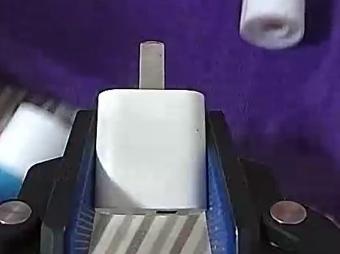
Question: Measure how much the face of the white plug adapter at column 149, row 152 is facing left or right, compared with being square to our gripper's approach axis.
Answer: 2 degrees left

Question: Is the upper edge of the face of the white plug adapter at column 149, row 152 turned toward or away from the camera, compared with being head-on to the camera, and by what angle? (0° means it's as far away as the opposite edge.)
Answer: 7 degrees away

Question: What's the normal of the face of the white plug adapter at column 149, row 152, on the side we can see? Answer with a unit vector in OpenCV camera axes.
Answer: x=0.01, y=-0.18, z=-0.98

